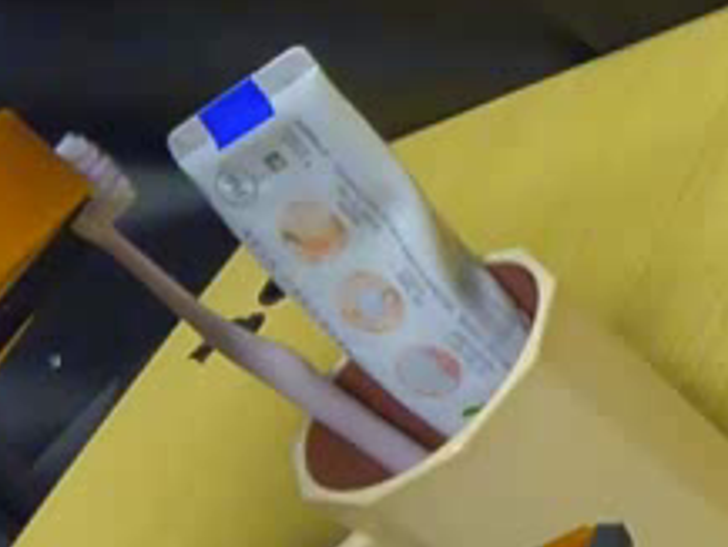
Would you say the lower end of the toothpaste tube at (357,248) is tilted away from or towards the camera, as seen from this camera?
away from the camera
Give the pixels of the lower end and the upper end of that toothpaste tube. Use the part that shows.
(497,400) and (228,89)
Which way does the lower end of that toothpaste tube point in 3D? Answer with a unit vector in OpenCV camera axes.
(0.60, 0.76, 0.24)
